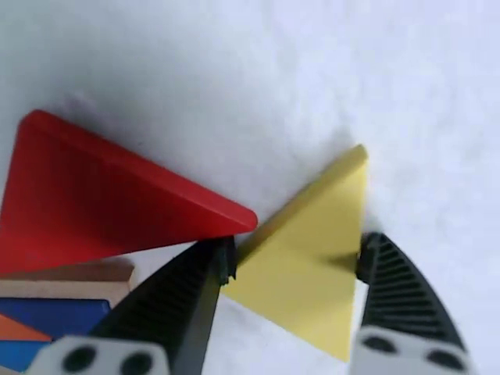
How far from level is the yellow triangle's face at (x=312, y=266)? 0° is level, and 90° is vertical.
1°.

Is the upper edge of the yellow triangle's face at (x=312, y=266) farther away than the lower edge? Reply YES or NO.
NO

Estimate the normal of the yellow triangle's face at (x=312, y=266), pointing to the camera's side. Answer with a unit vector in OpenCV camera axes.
x=-0.06, y=0.57, z=-0.82

